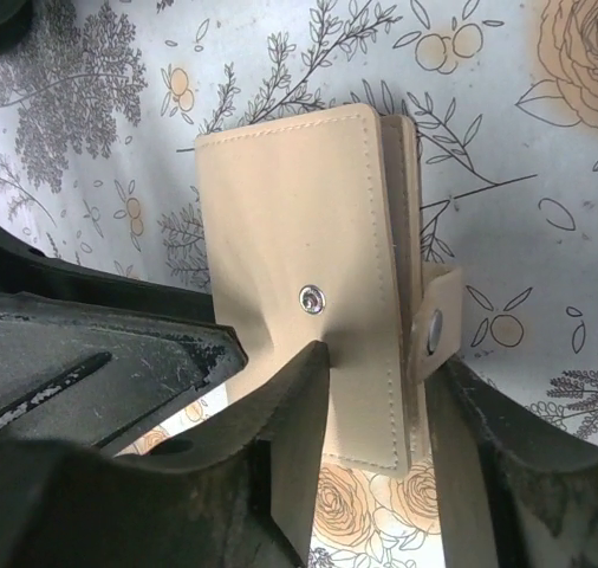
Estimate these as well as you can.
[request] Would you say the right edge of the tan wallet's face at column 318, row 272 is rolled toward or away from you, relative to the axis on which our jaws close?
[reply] Toward me
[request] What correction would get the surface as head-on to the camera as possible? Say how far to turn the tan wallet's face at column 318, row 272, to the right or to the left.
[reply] Turn it 40 degrees to the right
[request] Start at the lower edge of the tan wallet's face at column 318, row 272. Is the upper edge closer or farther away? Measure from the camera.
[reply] Closer
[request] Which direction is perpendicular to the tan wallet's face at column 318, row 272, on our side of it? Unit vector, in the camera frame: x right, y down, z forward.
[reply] (-0.66, 0.19, -0.73)
